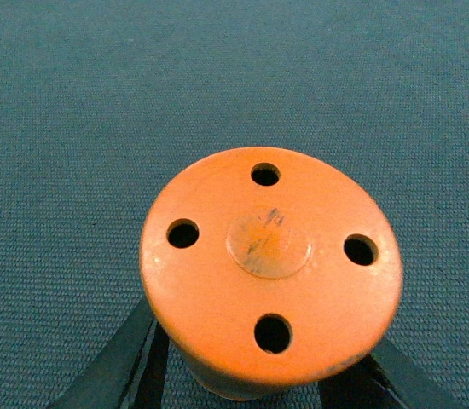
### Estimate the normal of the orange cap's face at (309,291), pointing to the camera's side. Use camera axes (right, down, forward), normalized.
[0.07, -0.39, -0.92]

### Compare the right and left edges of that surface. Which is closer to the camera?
the left edge

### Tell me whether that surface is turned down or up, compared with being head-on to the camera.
up

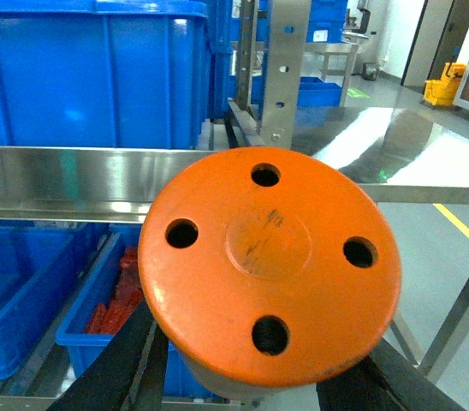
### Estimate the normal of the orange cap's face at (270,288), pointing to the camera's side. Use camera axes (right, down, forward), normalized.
[0.05, -0.18, -0.98]

